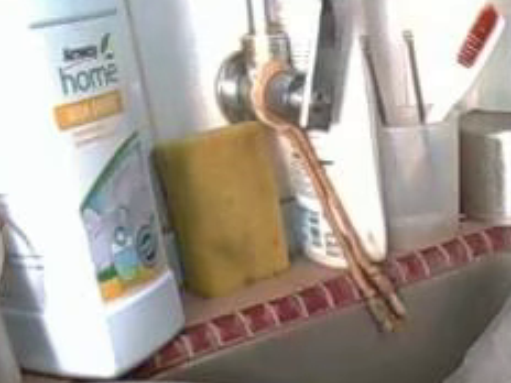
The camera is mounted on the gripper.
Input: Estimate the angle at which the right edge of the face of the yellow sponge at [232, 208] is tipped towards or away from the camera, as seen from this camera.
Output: away by 29 degrees
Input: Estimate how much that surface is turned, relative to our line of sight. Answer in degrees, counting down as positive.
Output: 4
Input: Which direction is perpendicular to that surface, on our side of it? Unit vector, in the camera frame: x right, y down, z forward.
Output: [0.51, 0.06, -0.86]
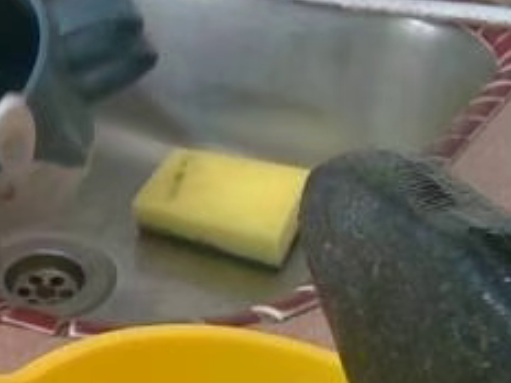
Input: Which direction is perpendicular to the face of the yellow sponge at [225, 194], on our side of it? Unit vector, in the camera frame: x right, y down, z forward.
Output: [-0.05, -0.69, -0.72]
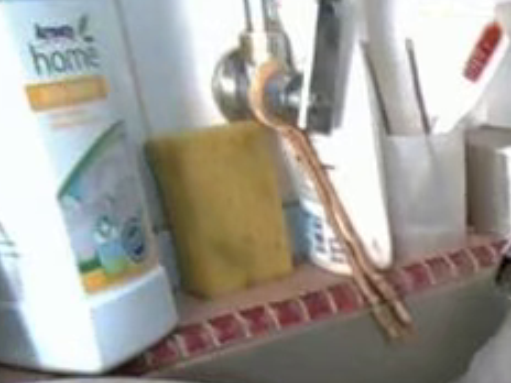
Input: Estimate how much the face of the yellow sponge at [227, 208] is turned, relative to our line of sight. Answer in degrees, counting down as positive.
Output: 4
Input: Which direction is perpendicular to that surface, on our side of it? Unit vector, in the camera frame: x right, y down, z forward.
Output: [0.49, 0.05, -0.87]
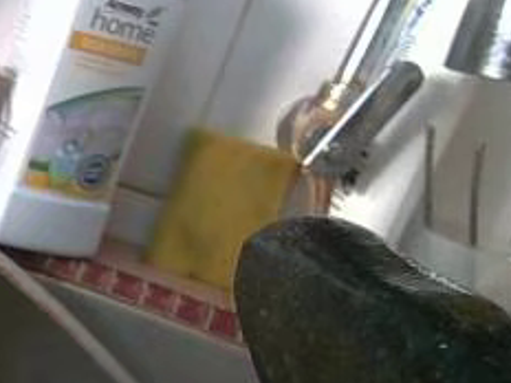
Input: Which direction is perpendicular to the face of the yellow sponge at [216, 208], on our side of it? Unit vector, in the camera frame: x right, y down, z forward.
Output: [0.11, 0.14, -0.98]
